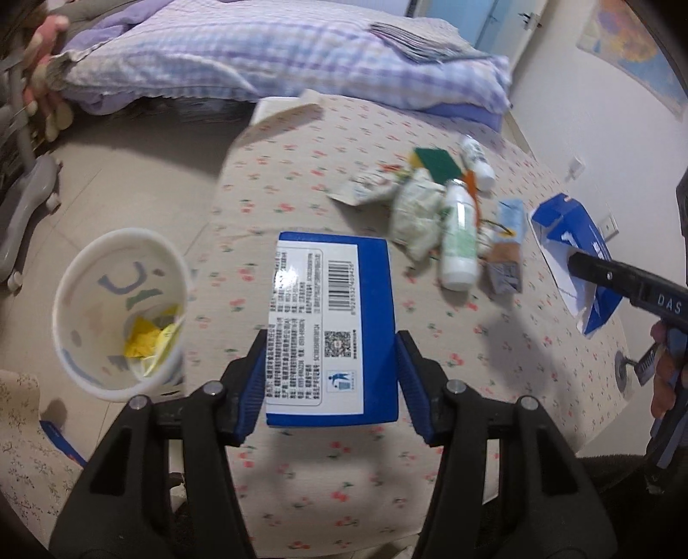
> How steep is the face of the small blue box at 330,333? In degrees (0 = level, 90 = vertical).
4°
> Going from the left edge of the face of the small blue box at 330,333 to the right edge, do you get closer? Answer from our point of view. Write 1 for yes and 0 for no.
0
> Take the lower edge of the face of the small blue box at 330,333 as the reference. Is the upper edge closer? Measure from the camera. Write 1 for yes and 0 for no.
0
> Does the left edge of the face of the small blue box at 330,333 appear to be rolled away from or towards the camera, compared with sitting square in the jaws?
Towards the camera
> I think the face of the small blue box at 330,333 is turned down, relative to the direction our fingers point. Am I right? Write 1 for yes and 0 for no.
0
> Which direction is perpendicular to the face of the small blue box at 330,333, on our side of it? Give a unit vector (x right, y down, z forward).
(0.19, -0.37, -0.91)
